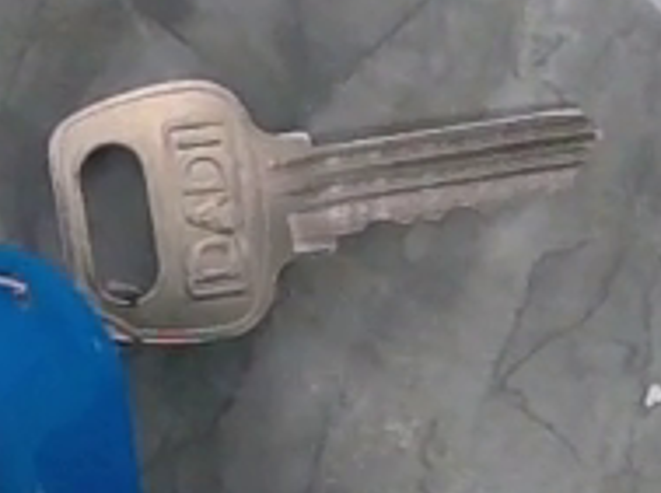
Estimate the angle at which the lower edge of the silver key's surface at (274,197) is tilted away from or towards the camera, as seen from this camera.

2 deg towards the camera

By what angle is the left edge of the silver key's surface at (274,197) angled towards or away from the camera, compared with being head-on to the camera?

11 deg towards the camera

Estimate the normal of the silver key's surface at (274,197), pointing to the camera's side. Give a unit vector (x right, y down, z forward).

[0.22, -0.01, -0.98]

